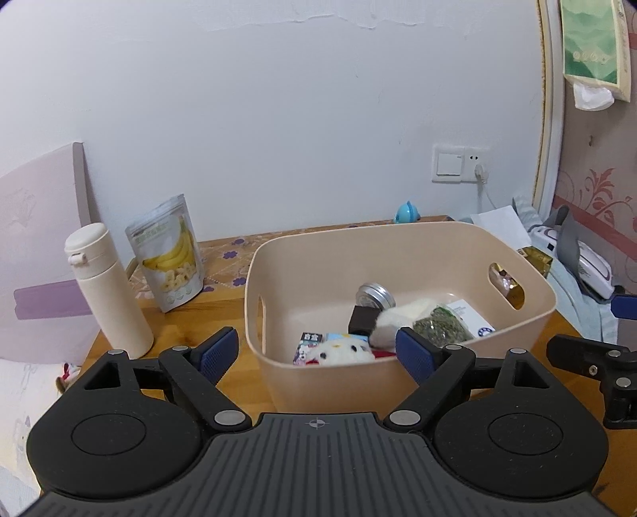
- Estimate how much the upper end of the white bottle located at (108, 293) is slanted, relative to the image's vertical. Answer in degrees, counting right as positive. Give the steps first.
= Ends: upper (83, 226); lower (140, 356)
Result: -24
